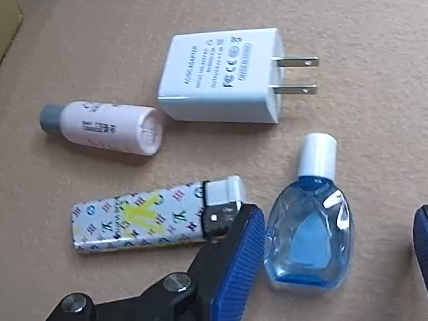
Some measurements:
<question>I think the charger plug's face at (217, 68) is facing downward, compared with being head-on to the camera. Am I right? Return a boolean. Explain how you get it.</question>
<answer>Normal (right, down, forward): (-0.37, -0.26, -0.89)
Result: false</answer>
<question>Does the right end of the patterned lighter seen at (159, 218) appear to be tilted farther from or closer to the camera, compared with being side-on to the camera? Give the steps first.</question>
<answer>Ends: right (247, 201); left (70, 232)
Axis, left to right (right, down, forward): (0.94, -0.21, -0.28)
Result: closer to the camera</answer>
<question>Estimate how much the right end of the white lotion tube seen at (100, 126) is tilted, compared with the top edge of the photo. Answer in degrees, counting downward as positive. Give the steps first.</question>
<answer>Ends: right (162, 133); left (39, 117)
Result: 7</answer>
